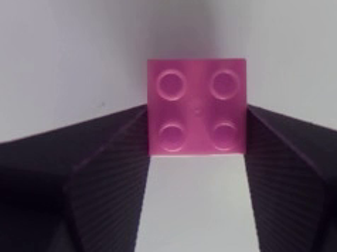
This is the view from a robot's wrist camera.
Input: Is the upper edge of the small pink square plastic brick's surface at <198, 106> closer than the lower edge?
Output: Yep.
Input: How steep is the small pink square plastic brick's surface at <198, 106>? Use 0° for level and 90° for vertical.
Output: 4°.
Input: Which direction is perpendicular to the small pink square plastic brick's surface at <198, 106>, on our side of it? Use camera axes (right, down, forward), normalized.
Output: [-0.08, 0.20, -0.98]
